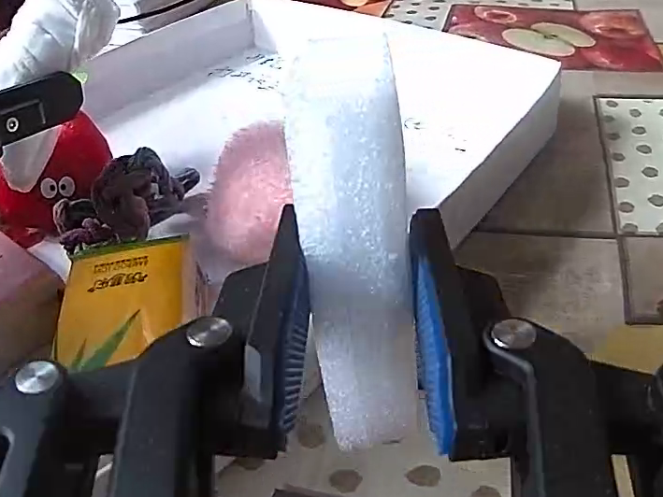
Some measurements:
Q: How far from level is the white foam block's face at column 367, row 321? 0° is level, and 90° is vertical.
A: 76 degrees
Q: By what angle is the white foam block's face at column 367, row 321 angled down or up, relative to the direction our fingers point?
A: up by 1 degree
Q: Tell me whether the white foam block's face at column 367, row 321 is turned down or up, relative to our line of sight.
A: down
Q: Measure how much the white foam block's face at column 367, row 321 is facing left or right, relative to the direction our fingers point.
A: right by 3 degrees
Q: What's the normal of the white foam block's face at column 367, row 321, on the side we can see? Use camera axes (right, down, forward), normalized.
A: (0.00, 0.51, -0.86)
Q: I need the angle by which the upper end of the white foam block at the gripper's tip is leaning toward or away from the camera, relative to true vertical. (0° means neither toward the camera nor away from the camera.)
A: away from the camera by 15 degrees
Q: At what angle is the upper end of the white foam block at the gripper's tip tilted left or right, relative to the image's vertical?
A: left by 5 degrees
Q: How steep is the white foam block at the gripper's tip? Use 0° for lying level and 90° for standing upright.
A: 75 degrees
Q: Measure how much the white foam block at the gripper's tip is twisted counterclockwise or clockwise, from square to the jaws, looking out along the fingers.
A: counterclockwise by 5 degrees
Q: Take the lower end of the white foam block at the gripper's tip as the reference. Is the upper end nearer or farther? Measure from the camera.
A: nearer
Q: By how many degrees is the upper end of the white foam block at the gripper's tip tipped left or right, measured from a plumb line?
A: right by 1 degree
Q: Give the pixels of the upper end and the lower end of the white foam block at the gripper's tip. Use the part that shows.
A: column 338, row 39 and column 377, row 447
